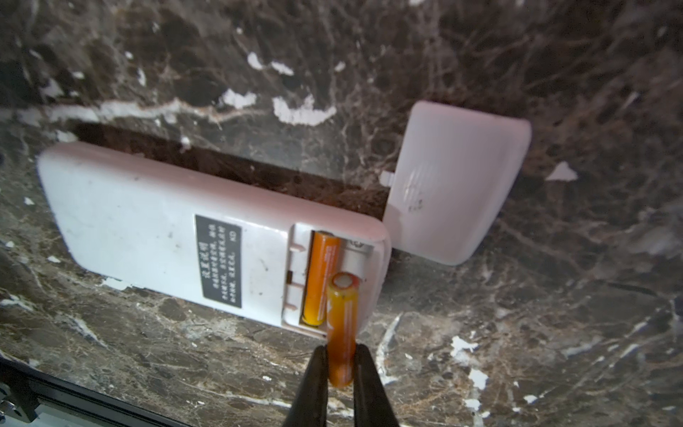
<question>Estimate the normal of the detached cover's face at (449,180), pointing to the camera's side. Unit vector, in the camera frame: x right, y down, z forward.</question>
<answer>x=-0.22, y=0.42, z=-0.88</answer>
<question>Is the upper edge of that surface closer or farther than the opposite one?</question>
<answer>Closer.</answer>
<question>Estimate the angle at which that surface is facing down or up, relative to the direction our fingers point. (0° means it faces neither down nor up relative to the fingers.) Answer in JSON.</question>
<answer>{"direction": "down", "degrees": 1}</answer>
